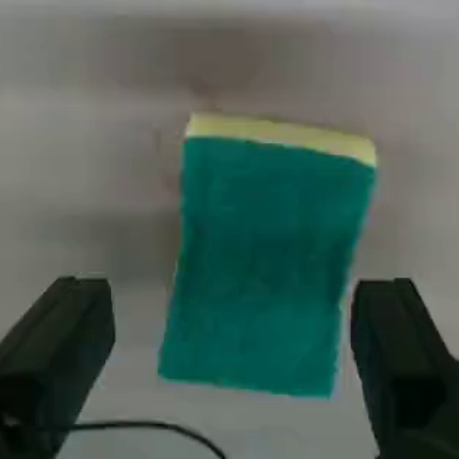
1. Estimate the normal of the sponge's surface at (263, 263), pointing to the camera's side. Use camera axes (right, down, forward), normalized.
x=-0.03, y=0.46, z=-0.89
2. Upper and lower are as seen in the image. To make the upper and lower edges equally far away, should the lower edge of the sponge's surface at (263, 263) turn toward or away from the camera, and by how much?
Turn it toward the camera by 31°.
